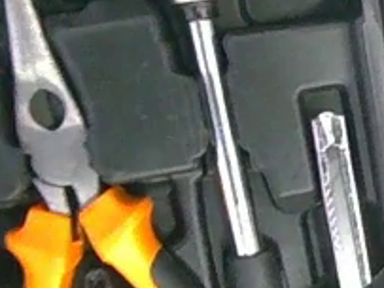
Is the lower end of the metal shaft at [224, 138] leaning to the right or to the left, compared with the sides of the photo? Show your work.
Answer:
Ends: lower [248, 256]; upper [199, 17]
Result: Right
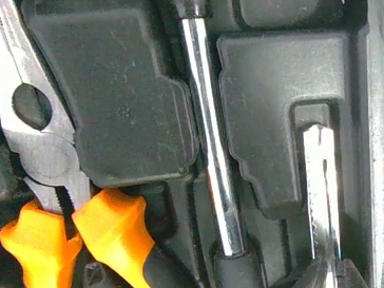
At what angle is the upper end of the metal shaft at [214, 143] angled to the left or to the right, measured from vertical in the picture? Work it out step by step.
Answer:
Ends: upper [192, 18]; lower [234, 256]
Result: Left by 10 deg
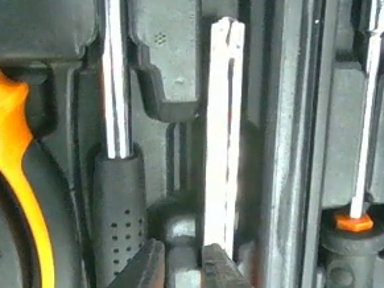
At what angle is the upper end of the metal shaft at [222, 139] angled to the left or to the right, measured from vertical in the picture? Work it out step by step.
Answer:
Ends: upper [228, 17]; lower [216, 256]
Result: Right by 3 deg
